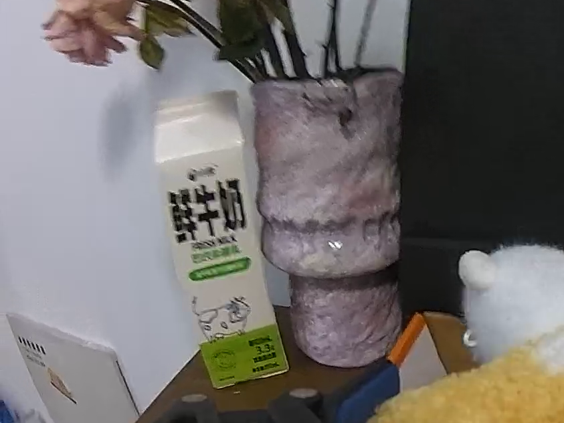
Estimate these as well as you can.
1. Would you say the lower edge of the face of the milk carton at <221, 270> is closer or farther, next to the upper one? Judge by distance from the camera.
farther
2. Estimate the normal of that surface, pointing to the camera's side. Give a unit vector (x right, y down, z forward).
x=0.13, y=0.27, z=-0.95
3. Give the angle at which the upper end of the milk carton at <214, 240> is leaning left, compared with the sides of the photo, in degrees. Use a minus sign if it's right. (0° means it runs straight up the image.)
11
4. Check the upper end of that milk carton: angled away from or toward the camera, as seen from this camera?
toward the camera
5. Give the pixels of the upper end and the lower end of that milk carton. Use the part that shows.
<194, 95> and <251, 381>
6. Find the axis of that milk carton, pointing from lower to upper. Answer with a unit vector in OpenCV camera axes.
x=-0.15, y=-0.95, z=-0.26
